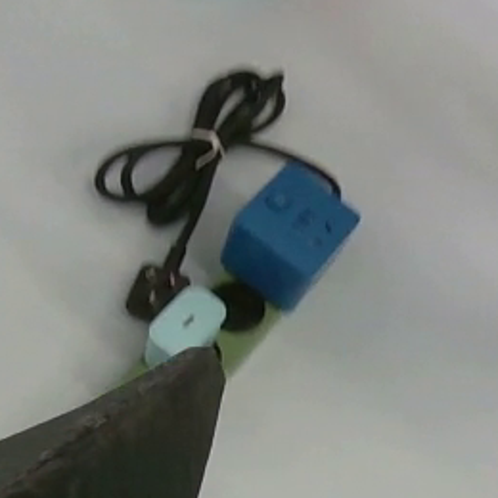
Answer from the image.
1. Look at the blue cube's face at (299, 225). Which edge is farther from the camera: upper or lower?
upper
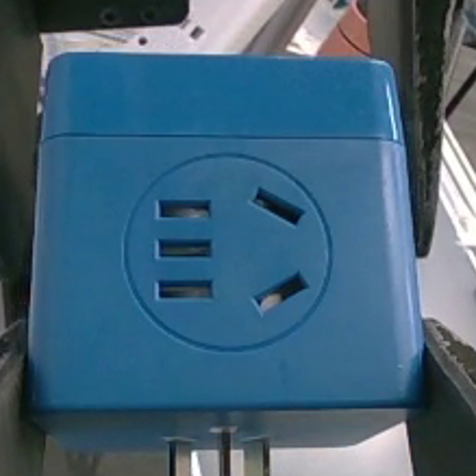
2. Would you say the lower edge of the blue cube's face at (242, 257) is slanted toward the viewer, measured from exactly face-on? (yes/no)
yes
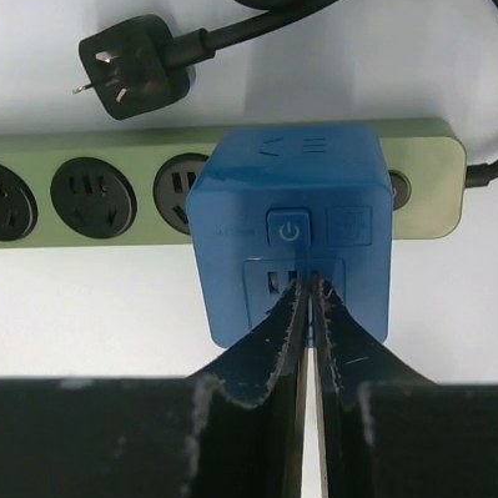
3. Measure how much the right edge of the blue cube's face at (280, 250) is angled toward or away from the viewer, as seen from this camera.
toward by 5 degrees
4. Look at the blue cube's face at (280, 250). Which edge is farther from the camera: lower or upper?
lower
